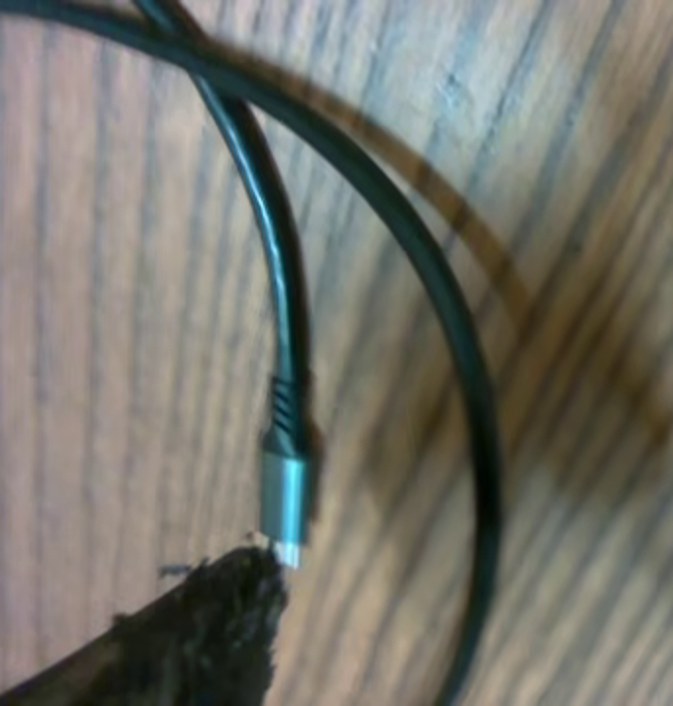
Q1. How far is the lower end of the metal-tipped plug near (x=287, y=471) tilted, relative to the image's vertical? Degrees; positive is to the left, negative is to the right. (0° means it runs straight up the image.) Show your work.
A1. Ends: lower (x=283, y=568); upper (x=291, y=379)
Result: 2

